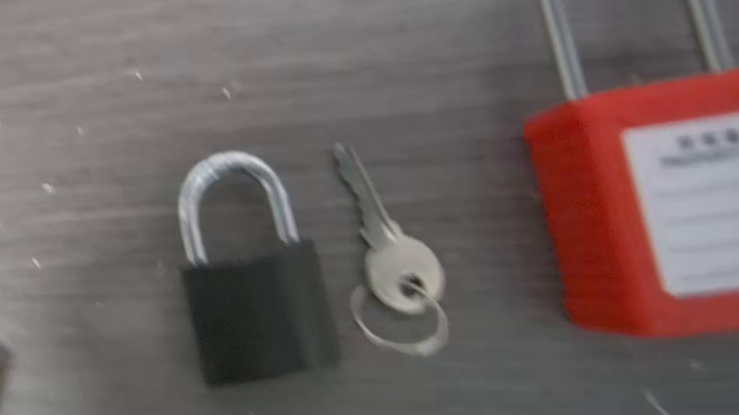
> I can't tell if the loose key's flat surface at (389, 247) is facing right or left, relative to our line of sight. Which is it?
right
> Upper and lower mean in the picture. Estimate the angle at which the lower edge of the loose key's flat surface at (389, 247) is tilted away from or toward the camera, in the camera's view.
5 degrees toward
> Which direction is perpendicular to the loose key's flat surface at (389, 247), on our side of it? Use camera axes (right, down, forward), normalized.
(0.35, -0.14, -0.92)
